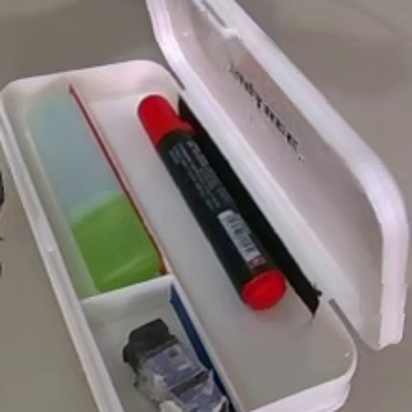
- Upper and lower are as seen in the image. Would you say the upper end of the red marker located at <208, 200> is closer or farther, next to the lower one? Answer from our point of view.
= farther
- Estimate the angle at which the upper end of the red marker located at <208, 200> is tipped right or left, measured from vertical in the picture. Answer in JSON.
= {"direction": "left", "degrees": 31}
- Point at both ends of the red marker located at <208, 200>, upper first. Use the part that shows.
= <146, 97> and <272, 306>
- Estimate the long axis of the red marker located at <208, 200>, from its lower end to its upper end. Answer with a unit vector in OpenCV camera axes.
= (-0.40, -0.66, 0.63)
